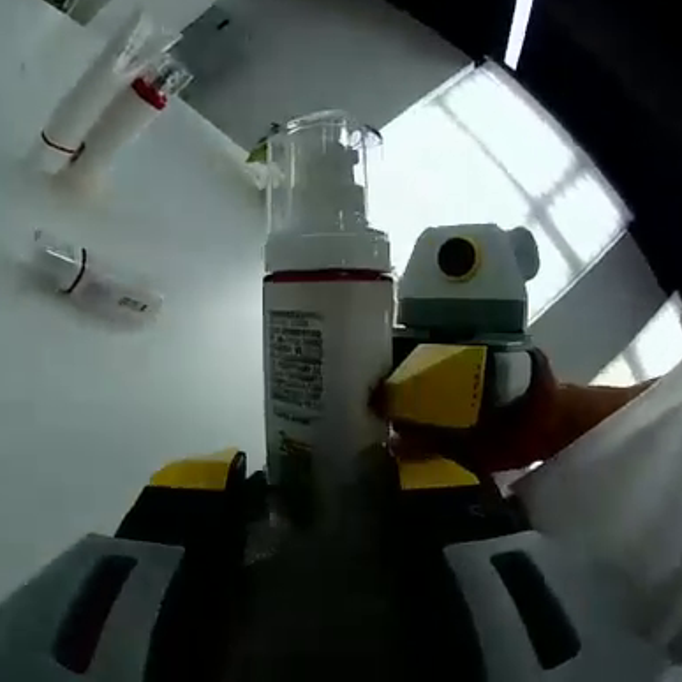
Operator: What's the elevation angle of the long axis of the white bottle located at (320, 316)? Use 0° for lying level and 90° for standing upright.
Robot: 35 deg
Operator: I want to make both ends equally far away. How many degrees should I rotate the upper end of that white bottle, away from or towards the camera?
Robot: Turn it away from the camera by 1 deg
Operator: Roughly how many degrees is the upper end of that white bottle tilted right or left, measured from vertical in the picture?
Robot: Left by 2 deg
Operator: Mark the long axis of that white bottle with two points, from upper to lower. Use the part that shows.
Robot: (312, 112) and (327, 520)
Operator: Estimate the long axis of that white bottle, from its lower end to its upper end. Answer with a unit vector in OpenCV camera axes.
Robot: [-0.04, -1.00, -0.08]
